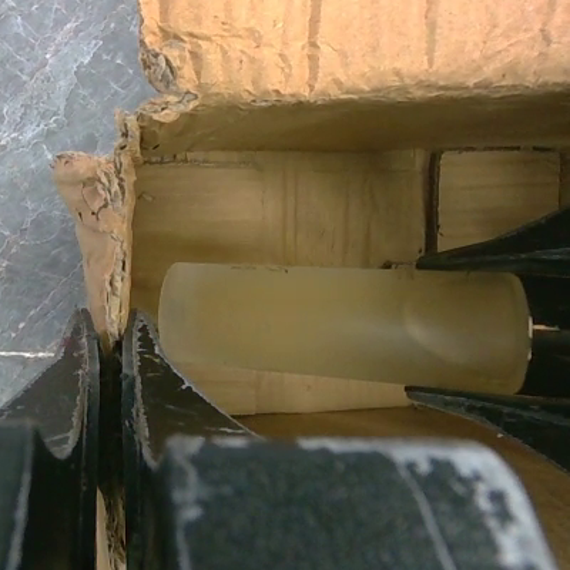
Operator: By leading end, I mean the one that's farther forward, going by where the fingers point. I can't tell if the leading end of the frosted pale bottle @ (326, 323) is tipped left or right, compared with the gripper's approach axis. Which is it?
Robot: Left.
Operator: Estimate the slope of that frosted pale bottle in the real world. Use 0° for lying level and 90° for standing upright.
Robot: 20 degrees.
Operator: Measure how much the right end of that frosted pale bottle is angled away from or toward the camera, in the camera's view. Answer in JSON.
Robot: {"direction": "none", "degrees": 0}
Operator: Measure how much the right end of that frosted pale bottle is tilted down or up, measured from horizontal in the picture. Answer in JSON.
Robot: {"direction": "down", "degrees": 4}
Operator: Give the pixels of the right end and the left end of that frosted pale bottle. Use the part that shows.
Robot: (530, 338) and (158, 311)
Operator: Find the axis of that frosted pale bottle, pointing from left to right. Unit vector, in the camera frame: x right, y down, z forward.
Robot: [1.00, 0.05, -0.08]
